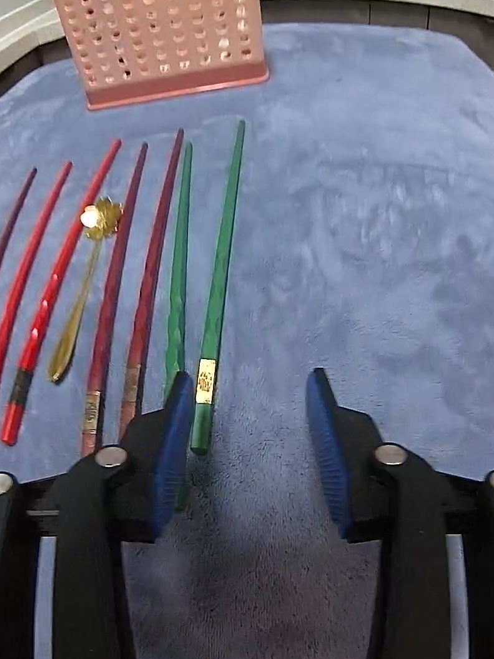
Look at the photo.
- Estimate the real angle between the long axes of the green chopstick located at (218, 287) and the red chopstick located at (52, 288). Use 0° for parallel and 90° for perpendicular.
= 2°
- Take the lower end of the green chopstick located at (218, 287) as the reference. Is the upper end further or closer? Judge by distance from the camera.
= Further
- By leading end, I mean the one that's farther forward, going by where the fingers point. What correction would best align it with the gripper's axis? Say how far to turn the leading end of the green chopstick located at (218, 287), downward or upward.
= Turn it down by 38°
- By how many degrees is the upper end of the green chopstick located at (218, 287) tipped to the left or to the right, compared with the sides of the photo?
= Right by 7°
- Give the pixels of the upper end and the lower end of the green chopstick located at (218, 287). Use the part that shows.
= (242, 120) and (199, 454)
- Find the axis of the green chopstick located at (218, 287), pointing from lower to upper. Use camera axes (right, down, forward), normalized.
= (0.06, -0.86, 0.51)
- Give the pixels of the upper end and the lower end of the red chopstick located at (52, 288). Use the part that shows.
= (118, 139) and (7, 445)
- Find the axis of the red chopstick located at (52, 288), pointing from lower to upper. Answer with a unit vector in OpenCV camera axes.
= (0.03, -0.86, 0.51)
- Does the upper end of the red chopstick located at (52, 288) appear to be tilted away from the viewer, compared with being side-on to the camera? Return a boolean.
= True
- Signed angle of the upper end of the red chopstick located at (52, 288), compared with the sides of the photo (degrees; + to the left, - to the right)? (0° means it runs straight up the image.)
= -20
